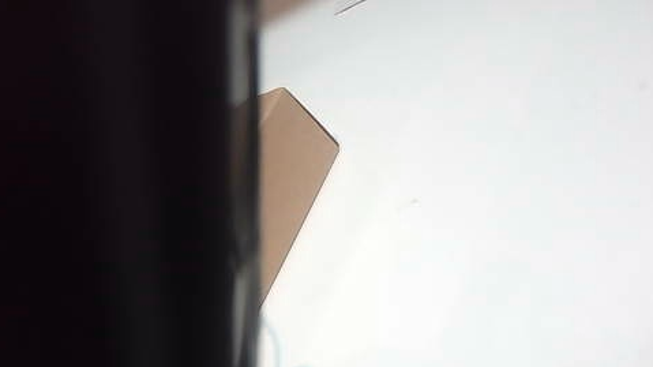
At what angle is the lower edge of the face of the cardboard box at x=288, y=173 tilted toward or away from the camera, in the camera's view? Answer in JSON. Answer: {"direction": "toward", "degrees": 8}
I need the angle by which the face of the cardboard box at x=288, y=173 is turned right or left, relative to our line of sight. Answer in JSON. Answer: {"direction": "right", "degrees": 41}
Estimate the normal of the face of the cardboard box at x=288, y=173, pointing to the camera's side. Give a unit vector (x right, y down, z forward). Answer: x=0.69, y=-0.09, z=-0.71
